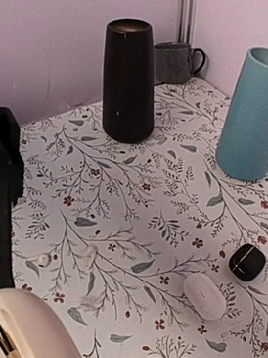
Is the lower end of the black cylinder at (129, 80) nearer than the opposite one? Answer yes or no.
No.
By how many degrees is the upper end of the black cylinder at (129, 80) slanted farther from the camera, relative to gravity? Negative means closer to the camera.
2
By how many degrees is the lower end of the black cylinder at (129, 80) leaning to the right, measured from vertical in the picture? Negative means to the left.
0
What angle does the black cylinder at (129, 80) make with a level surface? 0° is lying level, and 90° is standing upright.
88°.
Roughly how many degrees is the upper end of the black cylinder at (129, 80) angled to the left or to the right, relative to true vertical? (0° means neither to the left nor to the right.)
To the left by 1°.
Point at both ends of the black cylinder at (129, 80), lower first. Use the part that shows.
(128, 142) and (129, 19)
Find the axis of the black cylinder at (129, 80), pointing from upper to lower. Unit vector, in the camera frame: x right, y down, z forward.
(-0.04, 0.73, 0.69)
